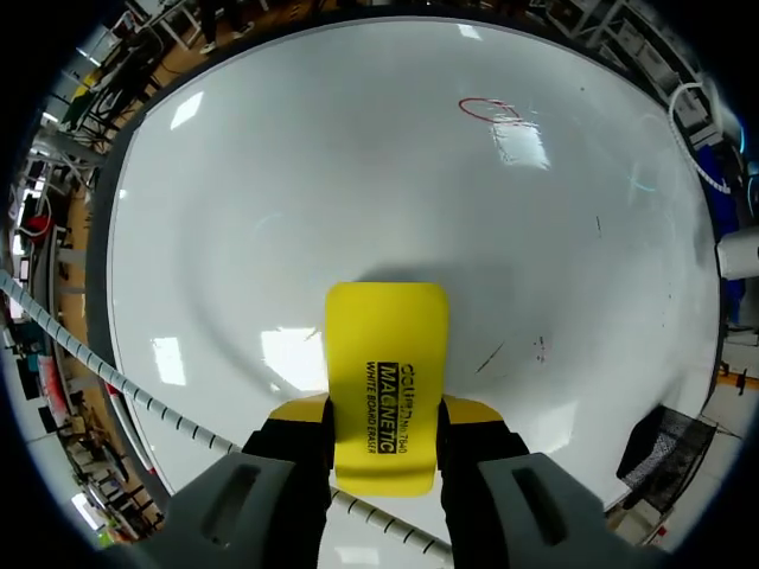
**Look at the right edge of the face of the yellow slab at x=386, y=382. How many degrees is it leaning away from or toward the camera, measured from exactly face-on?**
1° toward the camera

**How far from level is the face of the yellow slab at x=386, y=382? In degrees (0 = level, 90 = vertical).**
2°

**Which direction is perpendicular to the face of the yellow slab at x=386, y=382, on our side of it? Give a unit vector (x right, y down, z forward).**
(-0.04, -0.06, -1.00)

